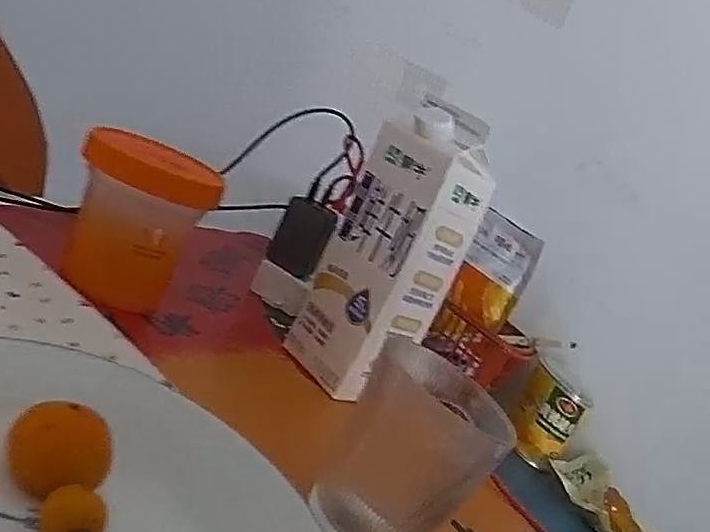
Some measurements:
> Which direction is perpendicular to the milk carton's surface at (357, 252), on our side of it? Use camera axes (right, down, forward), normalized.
[-0.60, -0.15, -0.78]
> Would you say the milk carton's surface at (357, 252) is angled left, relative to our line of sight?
Yes.
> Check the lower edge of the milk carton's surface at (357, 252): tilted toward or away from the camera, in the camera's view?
Toward the camera.
